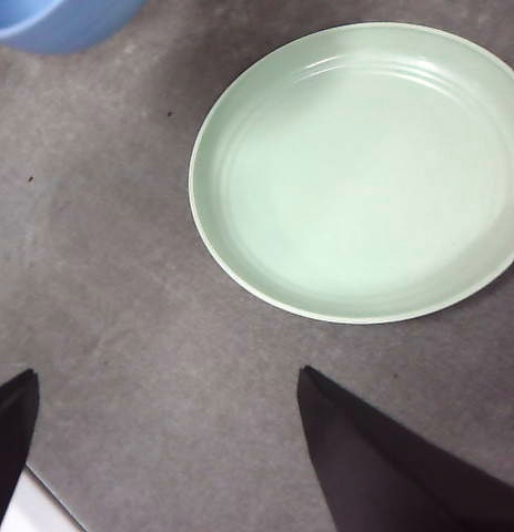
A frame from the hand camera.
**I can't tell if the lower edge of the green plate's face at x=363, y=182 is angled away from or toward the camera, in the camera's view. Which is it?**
toward

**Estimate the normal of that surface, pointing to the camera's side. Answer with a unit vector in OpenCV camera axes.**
x=-0.13, y=-0.33, z=-0.94

